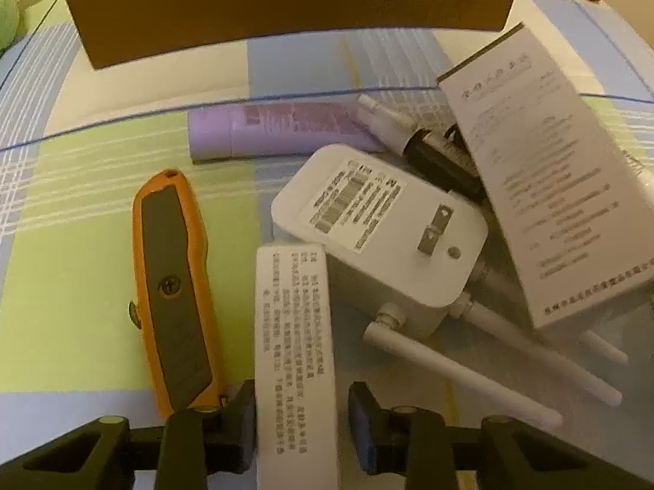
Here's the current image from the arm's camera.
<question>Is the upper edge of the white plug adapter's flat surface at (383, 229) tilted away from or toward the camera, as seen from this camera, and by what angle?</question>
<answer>35 deg away</answer>
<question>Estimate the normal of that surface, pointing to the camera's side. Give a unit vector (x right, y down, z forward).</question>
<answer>(0.04, -0.53, -0.85)</answer>
